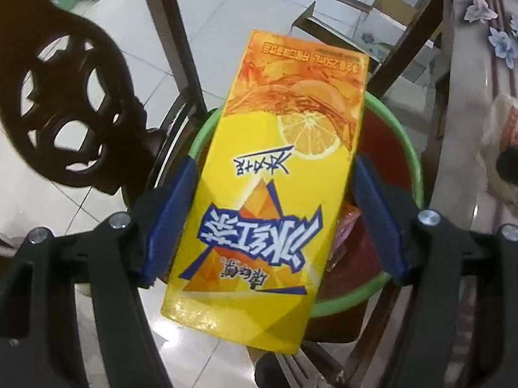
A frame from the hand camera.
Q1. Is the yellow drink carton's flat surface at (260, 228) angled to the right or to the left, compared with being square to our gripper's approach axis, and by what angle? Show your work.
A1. Normal (right, down, forward): [-0.06, -0.15, -0.99]
Fingers: [0.04, -0.59, 0.80]
Result: left by 2 degrees

